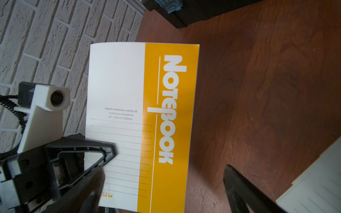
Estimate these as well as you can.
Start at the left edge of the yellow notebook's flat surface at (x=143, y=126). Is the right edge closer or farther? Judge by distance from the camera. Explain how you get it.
Normal (right, down, forward): [-0.13, 0.08, -0.99]
Result: Closer.
